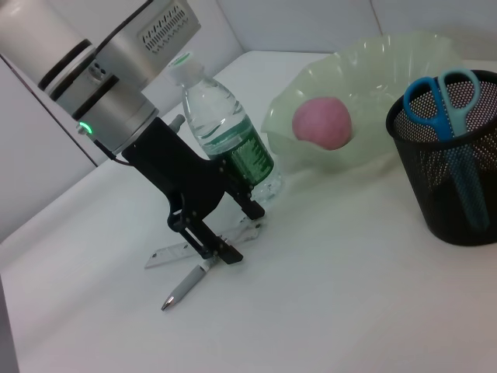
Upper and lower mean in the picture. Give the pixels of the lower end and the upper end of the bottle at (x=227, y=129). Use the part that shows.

(x=277, y=194) and (x=175, y=59)

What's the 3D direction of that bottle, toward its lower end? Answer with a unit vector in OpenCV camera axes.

(0.58, 0.74, 0.35)

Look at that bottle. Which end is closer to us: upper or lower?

Upper

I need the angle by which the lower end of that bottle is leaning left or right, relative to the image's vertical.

37 degrees right

